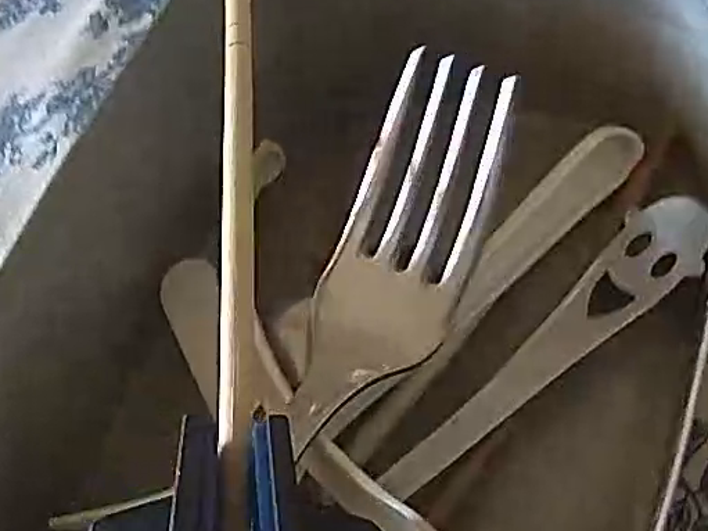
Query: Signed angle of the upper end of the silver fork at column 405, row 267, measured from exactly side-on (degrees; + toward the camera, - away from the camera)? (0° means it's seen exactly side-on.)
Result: -13
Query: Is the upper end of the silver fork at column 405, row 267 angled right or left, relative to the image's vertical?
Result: right
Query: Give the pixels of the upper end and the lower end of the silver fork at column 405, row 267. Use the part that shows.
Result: column 510, row 74 and column 294, row 457
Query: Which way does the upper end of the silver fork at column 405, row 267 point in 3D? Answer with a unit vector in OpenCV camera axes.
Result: (0.49, -0.85, 0.19)
